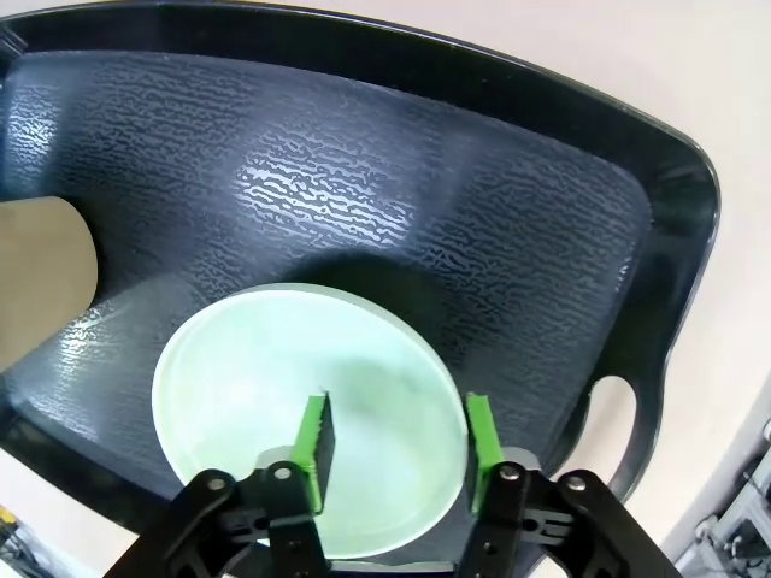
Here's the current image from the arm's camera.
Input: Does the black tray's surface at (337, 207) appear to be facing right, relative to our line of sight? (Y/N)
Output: N
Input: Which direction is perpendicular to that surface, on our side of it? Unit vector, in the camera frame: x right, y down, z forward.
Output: x=-0.09, y=0.29, z=-0.95
